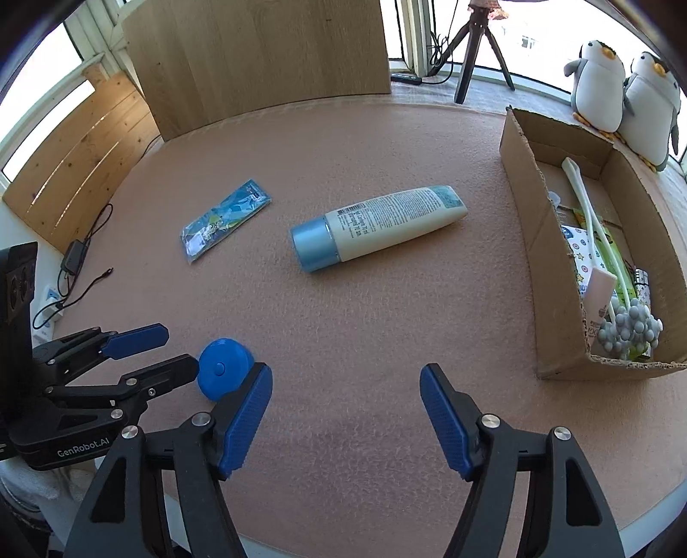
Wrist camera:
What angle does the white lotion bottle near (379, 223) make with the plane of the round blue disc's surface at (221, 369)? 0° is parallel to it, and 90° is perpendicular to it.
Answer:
0°
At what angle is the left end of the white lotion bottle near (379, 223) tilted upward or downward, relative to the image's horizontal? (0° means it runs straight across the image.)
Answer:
18° down
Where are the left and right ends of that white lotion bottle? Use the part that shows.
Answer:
(296, 253) and (463, 198)
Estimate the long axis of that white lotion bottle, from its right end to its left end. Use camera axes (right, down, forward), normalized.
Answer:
x=-0.94, y=0.35, z=-0.03
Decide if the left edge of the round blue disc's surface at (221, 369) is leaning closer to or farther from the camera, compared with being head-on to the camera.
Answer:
Farther
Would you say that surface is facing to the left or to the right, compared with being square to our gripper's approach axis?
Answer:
Left
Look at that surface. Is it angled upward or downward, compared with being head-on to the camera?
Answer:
Up
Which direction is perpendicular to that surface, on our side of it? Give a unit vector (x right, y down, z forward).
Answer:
x=-0.15, y=-0.48, z=-0.86
